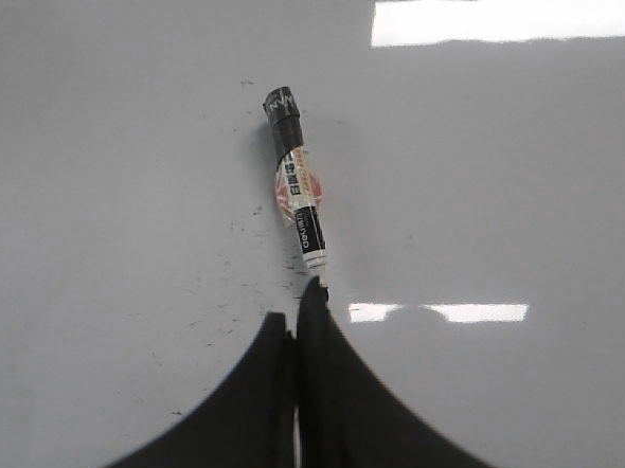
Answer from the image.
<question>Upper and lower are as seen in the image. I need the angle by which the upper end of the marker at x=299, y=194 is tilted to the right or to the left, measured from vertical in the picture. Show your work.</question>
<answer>Ends: upper x=276, y=88; lower x=322, y=295
Result: left by 12 degrees</answer>
